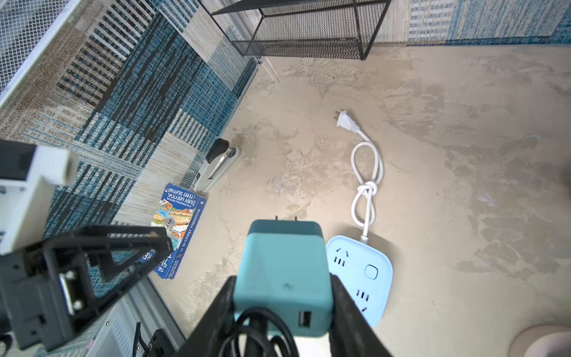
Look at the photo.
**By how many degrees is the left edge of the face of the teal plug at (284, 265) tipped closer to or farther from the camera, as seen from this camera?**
0 deg

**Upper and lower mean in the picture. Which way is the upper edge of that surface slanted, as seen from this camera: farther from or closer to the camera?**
Farther

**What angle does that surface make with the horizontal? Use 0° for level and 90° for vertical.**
43 deg

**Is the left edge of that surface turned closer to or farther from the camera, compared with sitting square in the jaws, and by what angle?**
0 deg

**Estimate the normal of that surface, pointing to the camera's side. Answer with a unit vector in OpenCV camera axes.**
x=0.01, y=-0.85, z=-0.53

